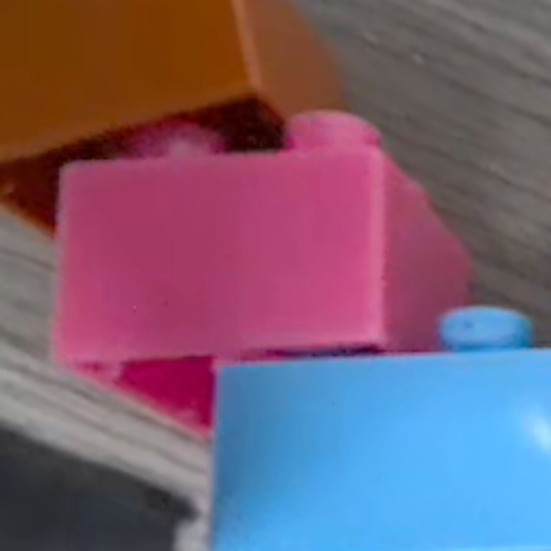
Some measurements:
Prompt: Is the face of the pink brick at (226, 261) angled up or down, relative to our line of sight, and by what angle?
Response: 16 degrees up

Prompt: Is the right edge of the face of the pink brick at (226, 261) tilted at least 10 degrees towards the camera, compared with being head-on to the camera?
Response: yes

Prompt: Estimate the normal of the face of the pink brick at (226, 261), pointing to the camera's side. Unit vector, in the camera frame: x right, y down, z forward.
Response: (-0.43, -0.24, -0.87)

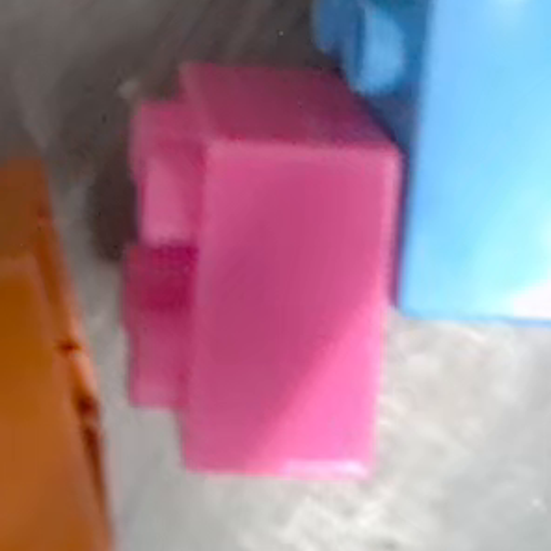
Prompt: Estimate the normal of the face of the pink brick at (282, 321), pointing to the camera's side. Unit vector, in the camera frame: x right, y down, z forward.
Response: (0.17, 0.36, -0.92)

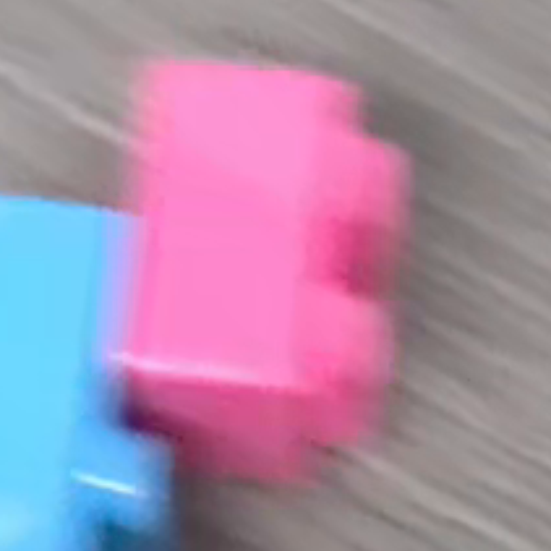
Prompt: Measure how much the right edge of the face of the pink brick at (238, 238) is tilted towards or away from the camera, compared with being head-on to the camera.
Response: 8 degrees towards

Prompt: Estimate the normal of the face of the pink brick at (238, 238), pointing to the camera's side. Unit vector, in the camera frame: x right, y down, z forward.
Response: (-0.10, -0.40, -0.91)

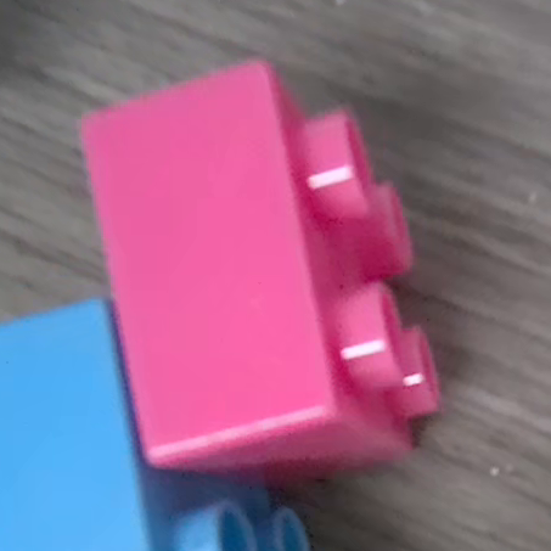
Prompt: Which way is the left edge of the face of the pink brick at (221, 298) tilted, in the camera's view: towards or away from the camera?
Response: away

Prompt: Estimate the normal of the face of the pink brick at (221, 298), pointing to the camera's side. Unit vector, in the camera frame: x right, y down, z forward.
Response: (-0.42, -0.33, -0.85)

